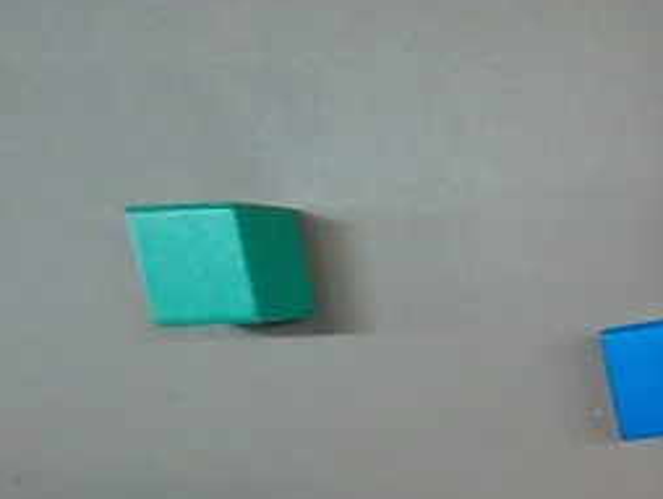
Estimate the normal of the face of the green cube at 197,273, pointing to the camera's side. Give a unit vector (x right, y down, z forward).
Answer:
[-0.46, -0.01, -0.89]
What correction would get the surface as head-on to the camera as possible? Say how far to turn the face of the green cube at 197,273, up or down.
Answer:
Turn it up by 2°.
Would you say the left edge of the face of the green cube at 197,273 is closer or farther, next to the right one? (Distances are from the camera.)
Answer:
Farther.
